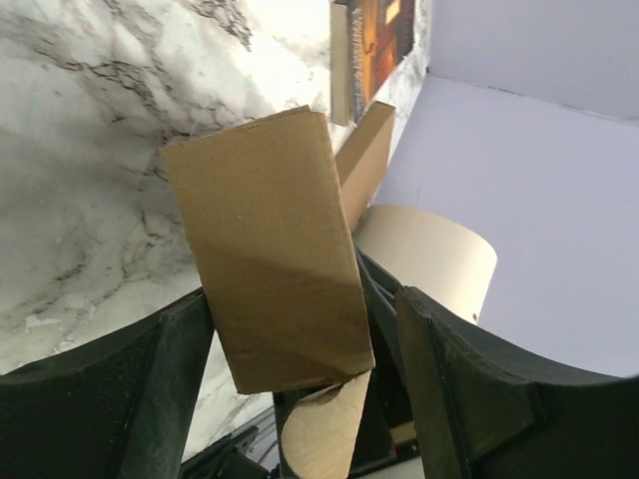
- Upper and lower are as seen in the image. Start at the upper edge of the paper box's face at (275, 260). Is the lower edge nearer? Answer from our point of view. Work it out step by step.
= Normal (right, down, forward): [0.01, 0.22, -0.98]
Result: No.
